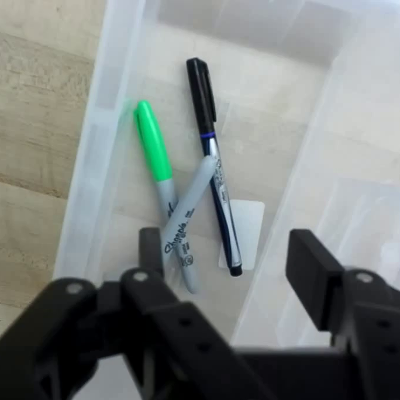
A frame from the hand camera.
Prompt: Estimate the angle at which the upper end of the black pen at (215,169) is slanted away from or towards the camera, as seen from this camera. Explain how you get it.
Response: Ends: upper (194,57); lower (236,276)
Axis, lower to upper (right, down, forward): x=-0.20, y=-0.94, z=-0.29
Result: towards by 14 degrees

